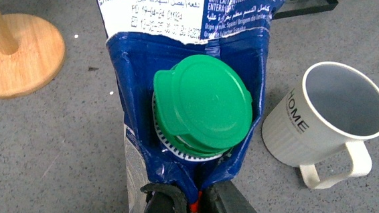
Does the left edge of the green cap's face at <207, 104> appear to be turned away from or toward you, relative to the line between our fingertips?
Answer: Toward me.
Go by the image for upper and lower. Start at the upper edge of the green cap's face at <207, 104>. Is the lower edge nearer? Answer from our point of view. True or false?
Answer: True.
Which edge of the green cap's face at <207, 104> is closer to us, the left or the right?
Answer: The left edge.
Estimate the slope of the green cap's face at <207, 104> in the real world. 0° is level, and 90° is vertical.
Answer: 15°.
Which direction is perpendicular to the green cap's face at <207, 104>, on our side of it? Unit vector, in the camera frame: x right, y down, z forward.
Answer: (0.38, -0.35, -0.85)
